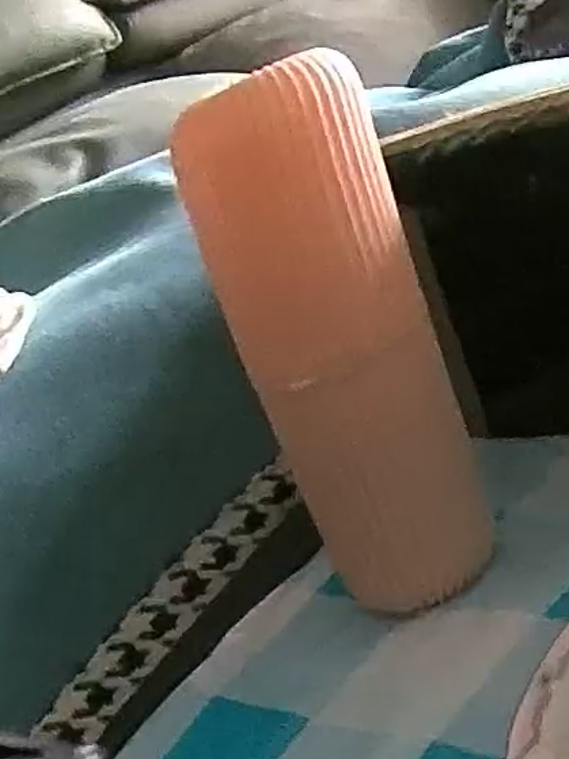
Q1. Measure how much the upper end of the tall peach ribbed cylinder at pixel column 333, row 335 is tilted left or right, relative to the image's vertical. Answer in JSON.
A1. {"direction": "left", "degrees": 20}

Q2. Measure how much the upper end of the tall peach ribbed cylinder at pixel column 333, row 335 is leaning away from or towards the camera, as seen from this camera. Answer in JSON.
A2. {"direction": "towards", "degrees": 13}

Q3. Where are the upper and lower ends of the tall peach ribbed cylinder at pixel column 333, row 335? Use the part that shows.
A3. column 247, row 73 and column 440, row 599

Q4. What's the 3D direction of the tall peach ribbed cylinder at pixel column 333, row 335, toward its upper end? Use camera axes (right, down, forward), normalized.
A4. (-0.41, -0.88, -0.23)

